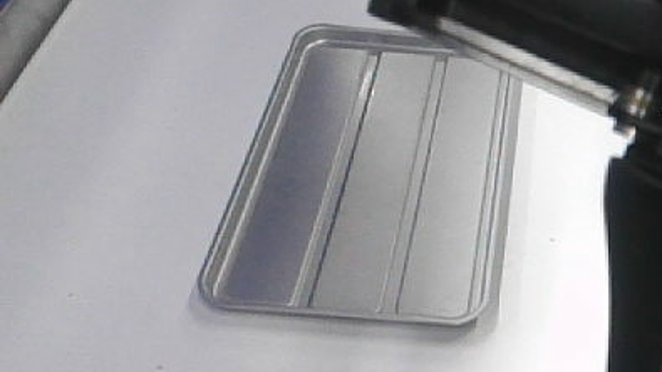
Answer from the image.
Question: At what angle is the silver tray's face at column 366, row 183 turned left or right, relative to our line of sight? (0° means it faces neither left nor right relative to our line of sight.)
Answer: Left by 7°.

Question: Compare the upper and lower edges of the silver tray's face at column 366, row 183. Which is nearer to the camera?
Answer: Lower.

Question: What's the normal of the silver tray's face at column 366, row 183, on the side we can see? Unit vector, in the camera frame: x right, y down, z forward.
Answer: x=-0.12, y=-0.71, z=-0.69

